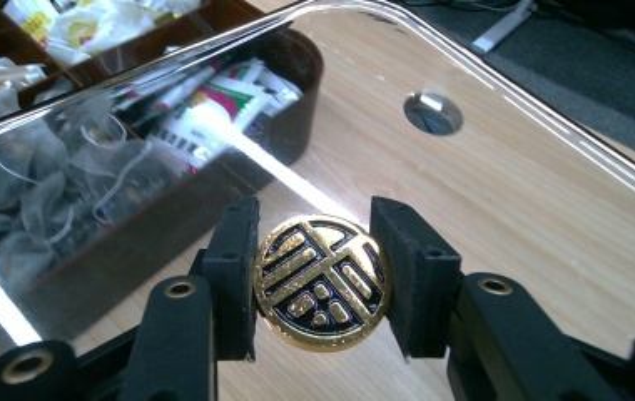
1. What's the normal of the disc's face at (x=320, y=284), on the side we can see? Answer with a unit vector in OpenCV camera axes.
x=0.04, y=-0.48, z=-0.87
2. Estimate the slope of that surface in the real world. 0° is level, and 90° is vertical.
7 deg
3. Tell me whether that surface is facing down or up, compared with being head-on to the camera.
Up
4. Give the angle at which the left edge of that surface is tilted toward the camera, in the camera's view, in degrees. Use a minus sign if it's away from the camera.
3
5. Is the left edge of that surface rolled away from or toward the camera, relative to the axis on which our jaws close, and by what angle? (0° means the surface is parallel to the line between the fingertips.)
3 deg away
